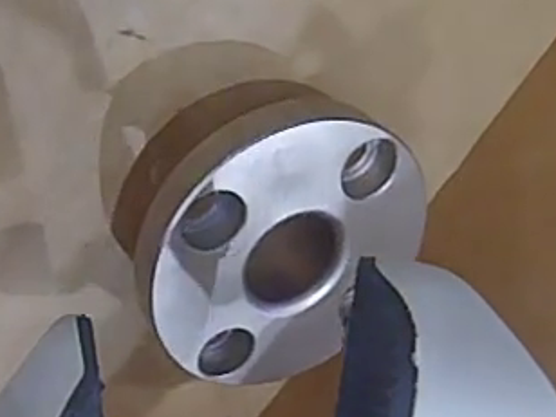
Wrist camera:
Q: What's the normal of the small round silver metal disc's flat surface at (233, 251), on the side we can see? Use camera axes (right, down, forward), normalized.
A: [0.45, 0.48, -0.76]
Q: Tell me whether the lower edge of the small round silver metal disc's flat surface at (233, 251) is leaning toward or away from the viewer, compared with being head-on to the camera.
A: away
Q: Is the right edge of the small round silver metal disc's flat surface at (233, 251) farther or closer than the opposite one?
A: farther
